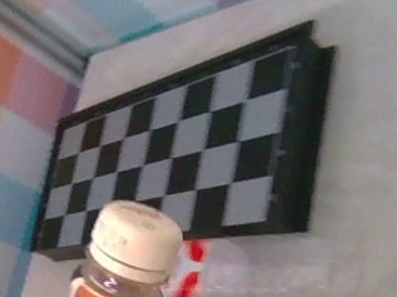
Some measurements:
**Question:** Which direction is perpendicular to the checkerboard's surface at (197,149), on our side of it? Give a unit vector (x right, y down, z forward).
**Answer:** x=-0.62, y=-0.43, z=-0.66

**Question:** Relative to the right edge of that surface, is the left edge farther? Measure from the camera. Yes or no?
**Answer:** yes

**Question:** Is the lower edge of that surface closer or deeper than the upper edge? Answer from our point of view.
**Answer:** closer

